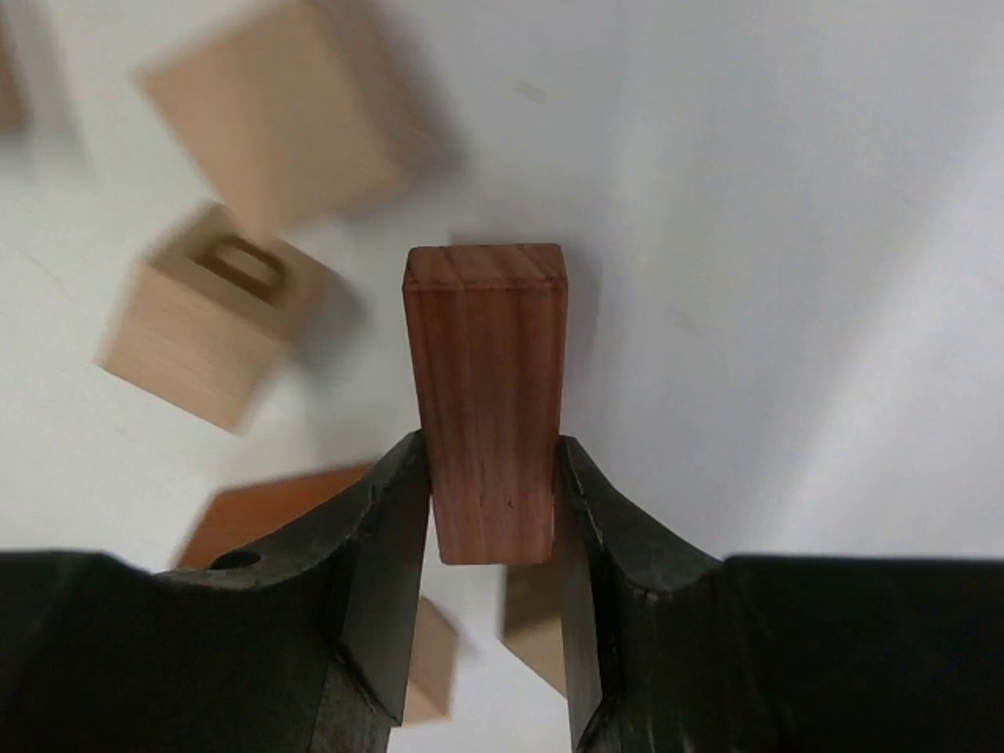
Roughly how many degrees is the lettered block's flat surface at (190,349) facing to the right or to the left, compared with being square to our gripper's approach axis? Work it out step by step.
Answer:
Normal (right, down, forward): (-0.05, 0.62, -0.79)
Fingers: (0.02, -0.77, 0.64)
Result: 1° left
